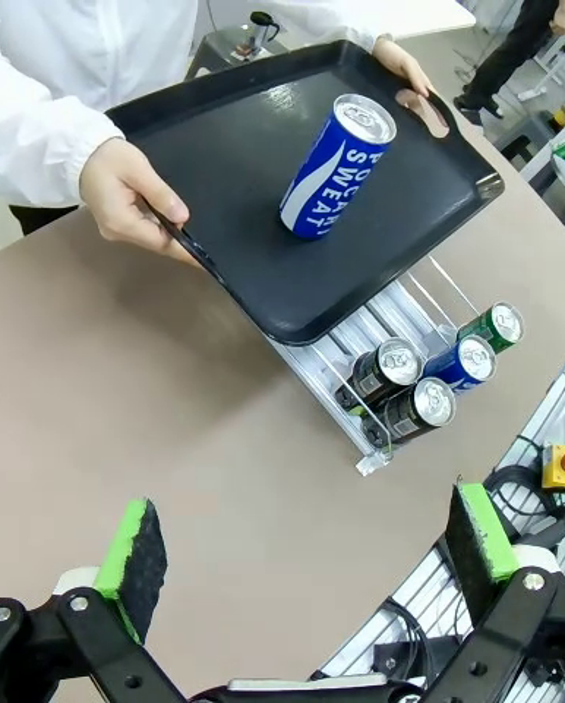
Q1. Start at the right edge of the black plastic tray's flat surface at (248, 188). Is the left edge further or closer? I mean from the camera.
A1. closer

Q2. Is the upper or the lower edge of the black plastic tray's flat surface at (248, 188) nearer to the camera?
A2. lower

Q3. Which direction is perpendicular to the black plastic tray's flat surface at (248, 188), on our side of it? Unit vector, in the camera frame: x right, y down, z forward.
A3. (0.27, -0.38, -0.89)

